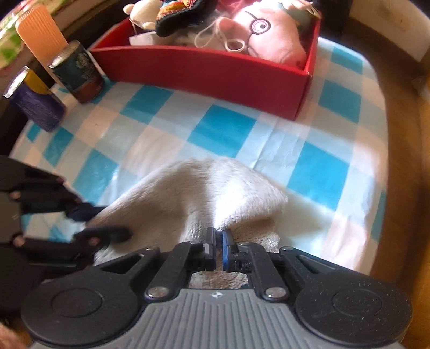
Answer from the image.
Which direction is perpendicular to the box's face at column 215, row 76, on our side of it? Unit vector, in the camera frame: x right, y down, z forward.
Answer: [-0.40, 0.87, -0.27]
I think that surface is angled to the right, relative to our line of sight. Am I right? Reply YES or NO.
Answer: NO
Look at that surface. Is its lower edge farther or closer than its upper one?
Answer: farther
